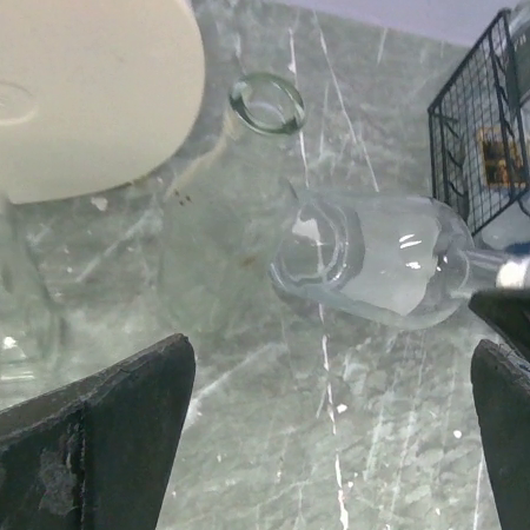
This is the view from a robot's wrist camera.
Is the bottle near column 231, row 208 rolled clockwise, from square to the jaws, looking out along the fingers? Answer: yep
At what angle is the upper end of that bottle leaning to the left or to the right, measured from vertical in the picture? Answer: 18° right
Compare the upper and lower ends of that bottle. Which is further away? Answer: lower
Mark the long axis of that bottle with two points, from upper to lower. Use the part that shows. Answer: column 275, row 74 and column 189, row 337
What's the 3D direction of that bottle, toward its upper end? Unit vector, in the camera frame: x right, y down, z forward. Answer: (0.25, -0.53, -0.81)
